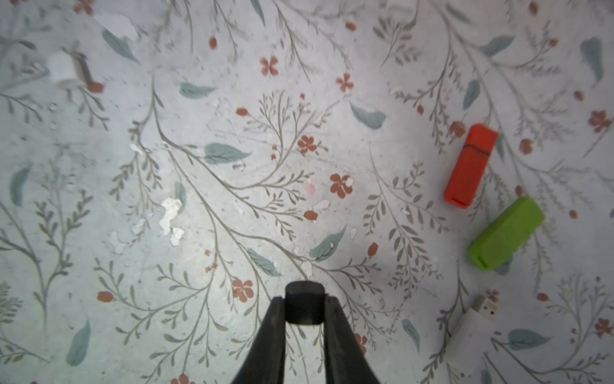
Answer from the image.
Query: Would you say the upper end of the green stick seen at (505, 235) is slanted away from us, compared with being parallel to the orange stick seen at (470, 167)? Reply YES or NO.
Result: YES
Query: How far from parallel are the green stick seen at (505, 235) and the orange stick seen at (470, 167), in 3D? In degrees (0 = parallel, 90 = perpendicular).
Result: 23 degrees.
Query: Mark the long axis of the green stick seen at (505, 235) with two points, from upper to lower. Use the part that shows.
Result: (537, 201) and (476, 266)
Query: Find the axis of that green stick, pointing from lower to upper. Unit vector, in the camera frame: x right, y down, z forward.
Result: (0.74, -0.67, 0.06)
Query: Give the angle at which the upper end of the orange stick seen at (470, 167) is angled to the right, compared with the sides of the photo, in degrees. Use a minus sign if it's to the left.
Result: 22
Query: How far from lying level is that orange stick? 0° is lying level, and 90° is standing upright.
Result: 0 degrees.
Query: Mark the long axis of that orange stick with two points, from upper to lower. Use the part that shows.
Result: (487, 124) and (454, 205)
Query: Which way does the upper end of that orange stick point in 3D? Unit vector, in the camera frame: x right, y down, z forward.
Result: (0.42, -0.91, 0.02)
